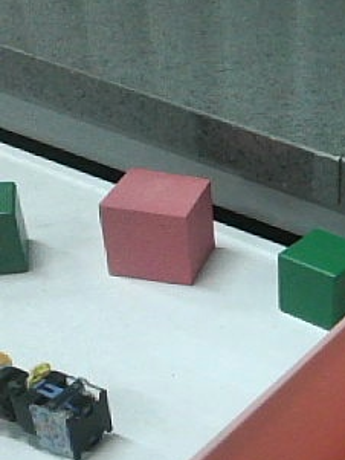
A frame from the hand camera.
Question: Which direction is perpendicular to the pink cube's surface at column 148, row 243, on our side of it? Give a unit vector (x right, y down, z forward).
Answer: (-0.32, 0.49, -0.81)

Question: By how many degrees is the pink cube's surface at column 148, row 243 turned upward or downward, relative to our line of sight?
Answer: 32° down.

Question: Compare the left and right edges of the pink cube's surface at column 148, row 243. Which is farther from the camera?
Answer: Left.

